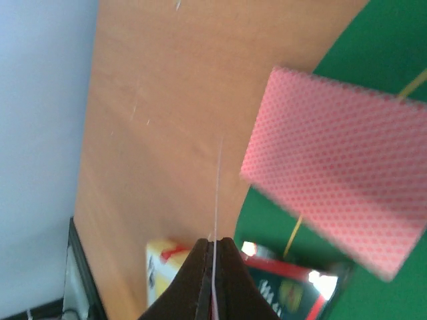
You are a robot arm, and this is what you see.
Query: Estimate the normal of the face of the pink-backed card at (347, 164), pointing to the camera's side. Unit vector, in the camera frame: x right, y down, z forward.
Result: [-0.77, 0.03, -0.63]
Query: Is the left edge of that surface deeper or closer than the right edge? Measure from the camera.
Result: Deeper
